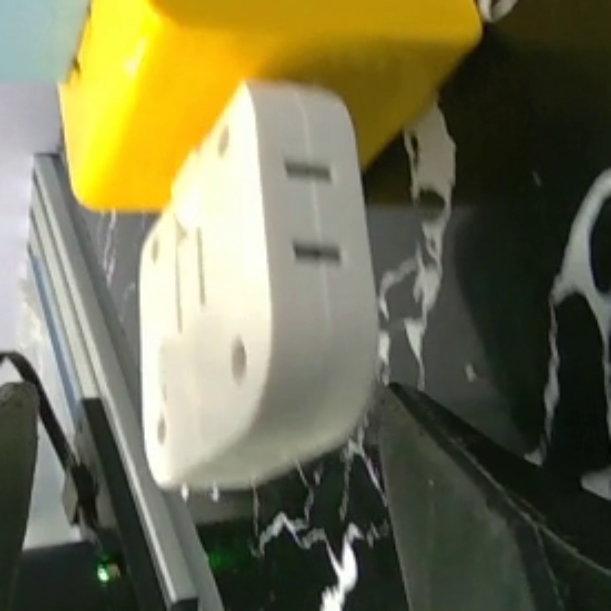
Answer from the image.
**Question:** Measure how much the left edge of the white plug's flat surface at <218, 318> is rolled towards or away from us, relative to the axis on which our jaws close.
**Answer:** 69° away

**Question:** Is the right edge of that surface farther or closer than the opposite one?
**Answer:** closer

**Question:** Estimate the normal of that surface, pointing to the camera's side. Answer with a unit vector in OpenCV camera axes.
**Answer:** (-0.89, -0.06, -0.44)

